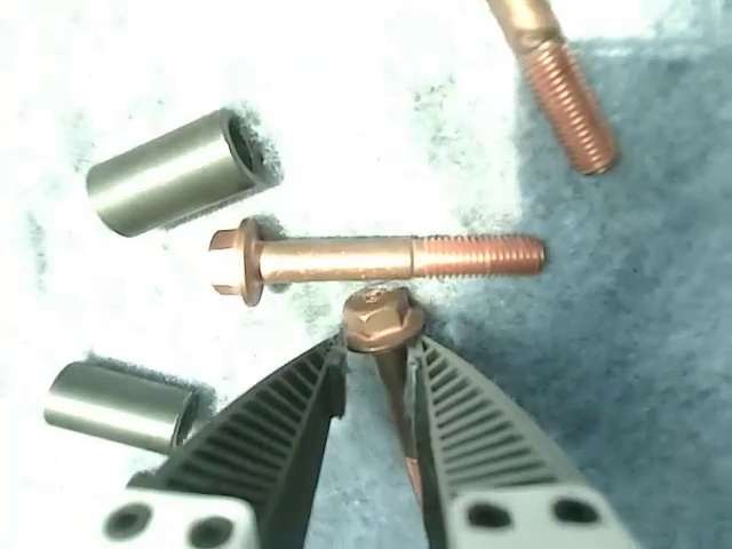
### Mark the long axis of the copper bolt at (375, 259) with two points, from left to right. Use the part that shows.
(209, 265) and (543, 253)

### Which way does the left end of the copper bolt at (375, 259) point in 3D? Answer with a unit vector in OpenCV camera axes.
x=-1.00, y=0.03, z=-0.01

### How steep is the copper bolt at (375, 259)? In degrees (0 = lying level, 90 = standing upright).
5°

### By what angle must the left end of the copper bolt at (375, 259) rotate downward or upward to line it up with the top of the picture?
Turn it upward by 2°

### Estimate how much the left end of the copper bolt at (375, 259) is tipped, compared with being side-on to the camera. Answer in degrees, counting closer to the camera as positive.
2

